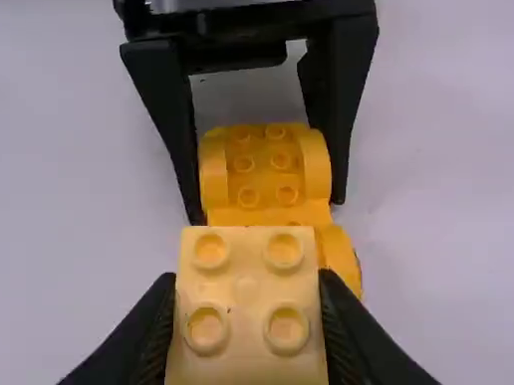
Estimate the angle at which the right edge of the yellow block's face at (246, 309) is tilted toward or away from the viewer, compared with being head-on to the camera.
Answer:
1° toward the viewer
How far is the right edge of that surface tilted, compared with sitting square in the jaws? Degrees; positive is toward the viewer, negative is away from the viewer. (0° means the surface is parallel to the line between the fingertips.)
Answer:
0
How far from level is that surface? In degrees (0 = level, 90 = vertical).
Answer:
4°
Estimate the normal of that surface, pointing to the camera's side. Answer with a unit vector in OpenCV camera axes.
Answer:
[0.00, -0.40, -0.92]
